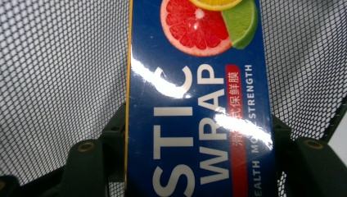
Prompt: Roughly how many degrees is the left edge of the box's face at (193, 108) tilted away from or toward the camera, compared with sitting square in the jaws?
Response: away by 2 deg

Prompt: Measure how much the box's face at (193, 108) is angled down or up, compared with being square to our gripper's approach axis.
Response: up by 27 deg

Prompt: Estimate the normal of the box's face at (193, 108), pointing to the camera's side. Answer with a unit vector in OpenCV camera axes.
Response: (-0.03, -0.16, -0.99)

